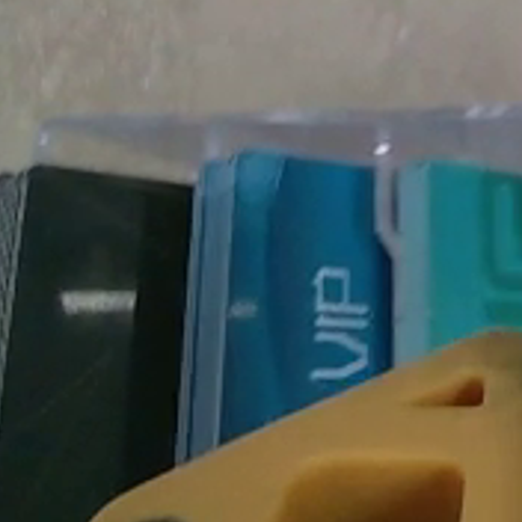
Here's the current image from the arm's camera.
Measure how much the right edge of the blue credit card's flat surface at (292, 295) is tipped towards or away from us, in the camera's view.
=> 30° away
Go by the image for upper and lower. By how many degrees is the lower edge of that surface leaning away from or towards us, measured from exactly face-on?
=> 7° towards
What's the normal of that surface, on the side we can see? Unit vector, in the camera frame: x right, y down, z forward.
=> x=0.47, y=-0.12, z=-0.87
